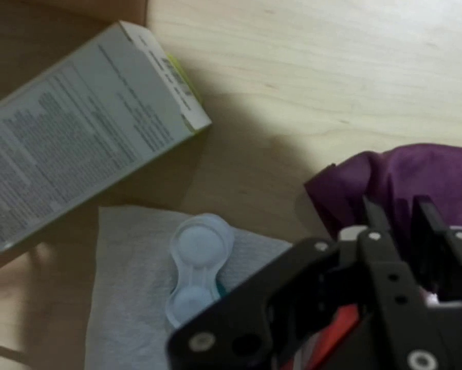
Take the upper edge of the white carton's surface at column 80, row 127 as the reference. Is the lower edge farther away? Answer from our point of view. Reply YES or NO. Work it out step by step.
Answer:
Normal (right, down, forward): x=-0.21, y=0.27, z=-0.94
Result: YES
